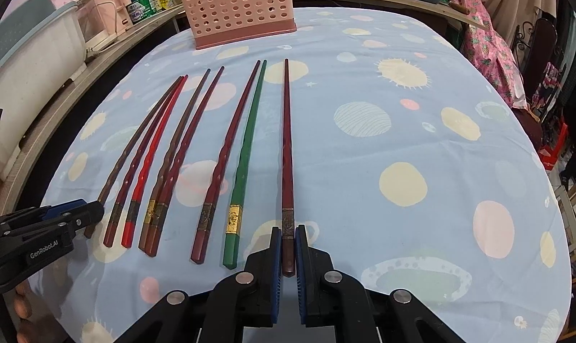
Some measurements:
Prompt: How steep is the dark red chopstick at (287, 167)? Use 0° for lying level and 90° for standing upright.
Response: 1°.

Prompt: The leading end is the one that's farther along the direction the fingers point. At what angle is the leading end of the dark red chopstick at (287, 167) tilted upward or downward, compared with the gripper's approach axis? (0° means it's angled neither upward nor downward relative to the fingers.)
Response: Up by 41°.

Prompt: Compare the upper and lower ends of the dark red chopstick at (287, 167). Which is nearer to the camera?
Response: Lower.

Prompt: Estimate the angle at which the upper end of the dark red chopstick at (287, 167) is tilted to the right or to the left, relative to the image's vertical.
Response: Left by 1°.

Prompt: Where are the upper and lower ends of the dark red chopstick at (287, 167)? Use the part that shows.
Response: (286, 58) and (288, 276)

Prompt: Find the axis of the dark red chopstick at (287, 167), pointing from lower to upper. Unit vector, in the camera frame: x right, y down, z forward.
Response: x=-0.01, y=-0.80, z=0.60

